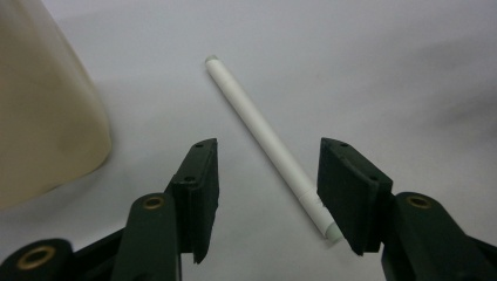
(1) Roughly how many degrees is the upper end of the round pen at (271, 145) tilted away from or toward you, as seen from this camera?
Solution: 23 degrees away from me
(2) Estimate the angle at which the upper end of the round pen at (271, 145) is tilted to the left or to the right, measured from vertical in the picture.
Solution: 36 degrees to the left
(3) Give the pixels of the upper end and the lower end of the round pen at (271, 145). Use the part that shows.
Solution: (207, 57) and (338, 240)
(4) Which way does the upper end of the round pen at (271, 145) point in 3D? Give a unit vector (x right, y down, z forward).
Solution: x=-0.52, y=-0.76, z=0.39
